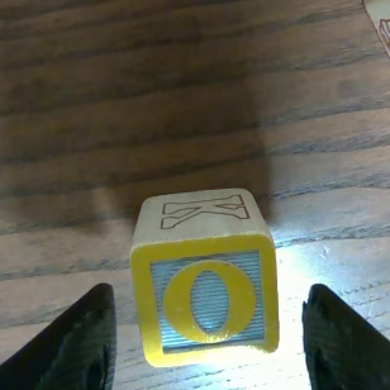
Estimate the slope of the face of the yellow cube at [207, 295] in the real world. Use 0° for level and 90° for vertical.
2 degrees

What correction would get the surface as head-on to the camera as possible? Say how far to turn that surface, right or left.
turn it 2 degrees left

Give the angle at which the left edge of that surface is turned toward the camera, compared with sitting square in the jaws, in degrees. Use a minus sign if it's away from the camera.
2

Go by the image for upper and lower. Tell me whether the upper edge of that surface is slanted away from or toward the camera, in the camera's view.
toward

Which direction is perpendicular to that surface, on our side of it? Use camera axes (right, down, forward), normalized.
[0.00, 0.28, -0.96]

